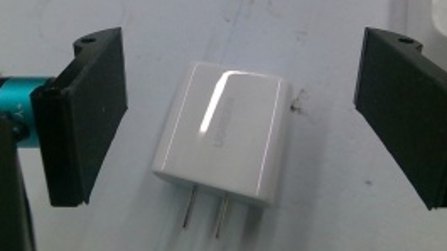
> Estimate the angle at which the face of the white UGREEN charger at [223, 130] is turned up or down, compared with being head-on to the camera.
Up by 17 degrees.
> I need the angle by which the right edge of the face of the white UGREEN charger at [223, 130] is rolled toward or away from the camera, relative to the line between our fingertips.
Toward the camera by 5 degrees.
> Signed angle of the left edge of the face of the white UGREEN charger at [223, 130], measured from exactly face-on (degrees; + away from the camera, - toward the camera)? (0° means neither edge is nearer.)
3
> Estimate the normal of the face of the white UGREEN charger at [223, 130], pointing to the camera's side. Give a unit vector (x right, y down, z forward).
[-0.05, -0.30, -0.95]
